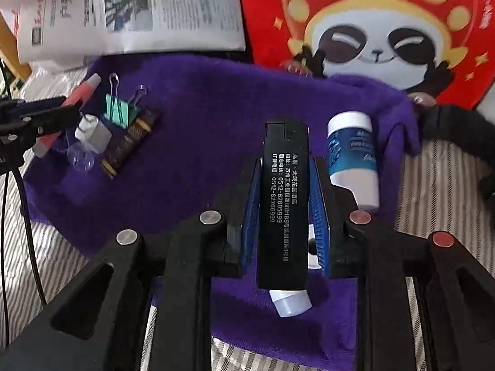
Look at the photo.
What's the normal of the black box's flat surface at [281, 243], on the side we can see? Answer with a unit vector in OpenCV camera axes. [-0.16, 0.01, -0.99]
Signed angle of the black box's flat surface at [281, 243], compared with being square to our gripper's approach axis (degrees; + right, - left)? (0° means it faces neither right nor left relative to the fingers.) -2
